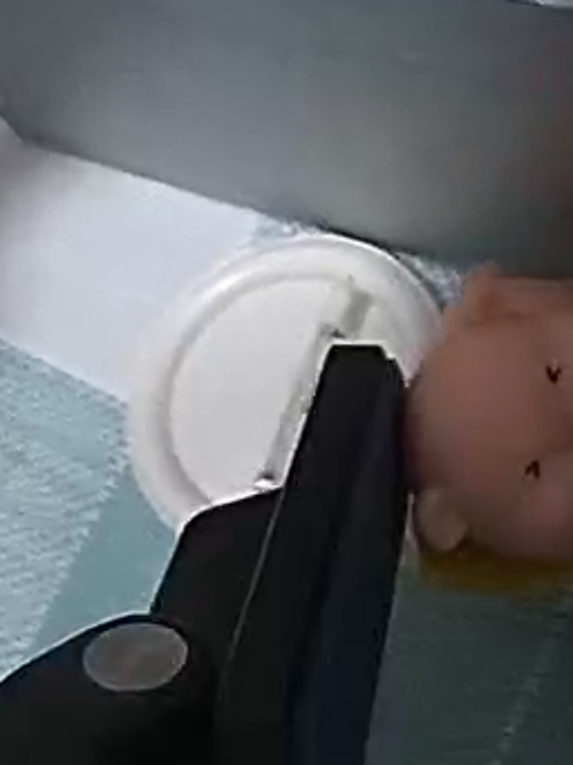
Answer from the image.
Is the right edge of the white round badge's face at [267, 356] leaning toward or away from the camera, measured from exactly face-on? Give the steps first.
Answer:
Normal (right, down, forward): x=-0.44, y=-0.36, z=-0.82
Result: Toward
